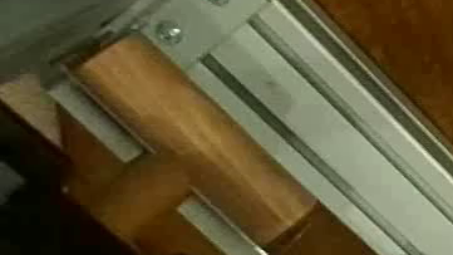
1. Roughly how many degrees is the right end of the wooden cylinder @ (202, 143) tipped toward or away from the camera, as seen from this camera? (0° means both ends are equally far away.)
away from the camera by 1°
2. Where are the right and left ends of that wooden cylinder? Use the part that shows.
(291, 227) and (102, 50)
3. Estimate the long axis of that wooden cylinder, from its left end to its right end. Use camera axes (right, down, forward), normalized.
x=0.66, y=0.75, z=0.02
